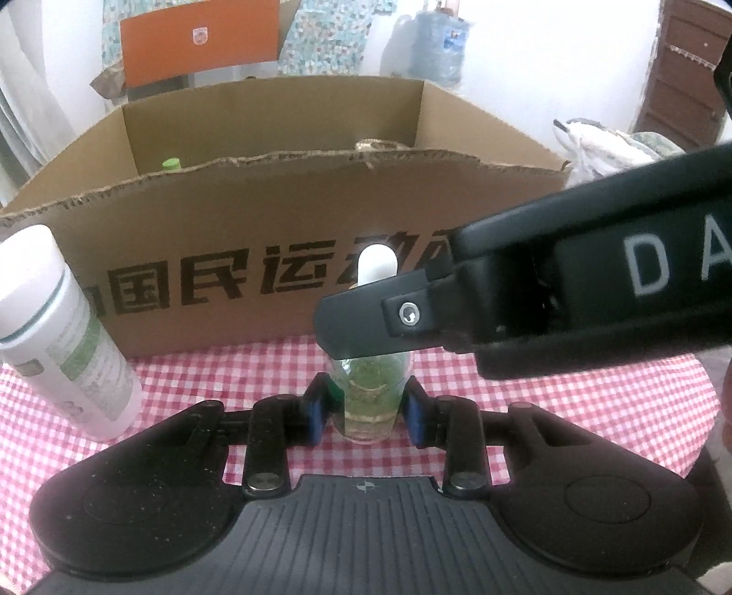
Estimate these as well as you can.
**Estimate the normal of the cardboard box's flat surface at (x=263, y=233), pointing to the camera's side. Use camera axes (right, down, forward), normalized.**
x=0.26, y=0.71, z=-0.65

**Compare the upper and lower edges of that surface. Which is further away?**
Lower

